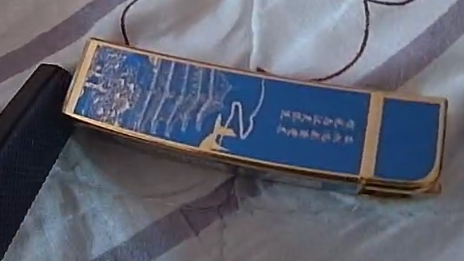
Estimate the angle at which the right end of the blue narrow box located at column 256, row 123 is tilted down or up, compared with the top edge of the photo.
13 deg down
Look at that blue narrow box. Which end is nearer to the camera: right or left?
the right end
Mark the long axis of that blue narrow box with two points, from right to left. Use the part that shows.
column 444, row 155 and column 72, row 72
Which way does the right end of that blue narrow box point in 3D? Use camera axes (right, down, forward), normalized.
[0.95, 0.23, -0.21]
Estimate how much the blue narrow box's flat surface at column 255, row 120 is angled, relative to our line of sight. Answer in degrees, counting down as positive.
-16
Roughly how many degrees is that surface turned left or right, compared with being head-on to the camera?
6 deg left
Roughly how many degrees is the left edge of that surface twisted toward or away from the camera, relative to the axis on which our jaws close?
4 deg away from the camera
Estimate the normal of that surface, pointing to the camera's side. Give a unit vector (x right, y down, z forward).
[-0.15, -0.26, -0.95]
